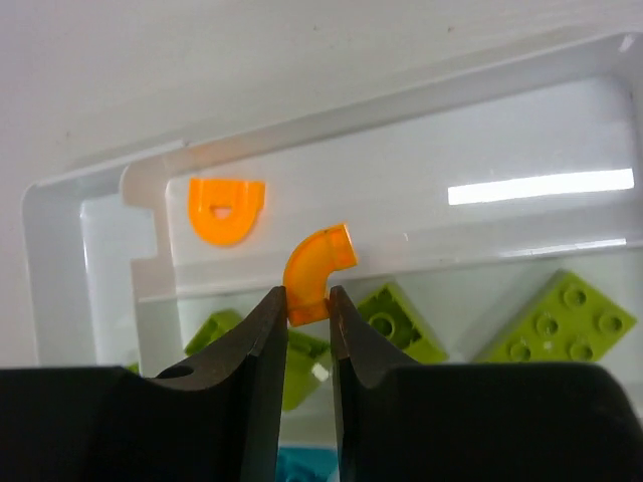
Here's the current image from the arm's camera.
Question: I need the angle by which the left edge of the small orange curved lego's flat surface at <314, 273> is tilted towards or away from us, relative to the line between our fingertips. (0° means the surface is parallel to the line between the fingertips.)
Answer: away from us by 7 degrees

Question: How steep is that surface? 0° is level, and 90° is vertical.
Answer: 13 degrees

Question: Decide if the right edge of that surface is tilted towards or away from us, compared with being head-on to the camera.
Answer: towards us

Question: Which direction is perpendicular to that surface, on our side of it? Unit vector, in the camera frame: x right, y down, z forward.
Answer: (-0.14, -0.02, -0.99)

